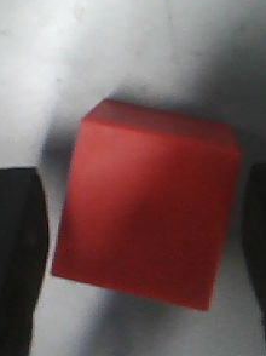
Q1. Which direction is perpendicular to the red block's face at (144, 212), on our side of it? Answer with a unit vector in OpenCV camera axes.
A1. (-0.08, 0.24, -0.97)

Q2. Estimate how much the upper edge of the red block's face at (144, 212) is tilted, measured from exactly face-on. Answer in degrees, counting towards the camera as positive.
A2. 17

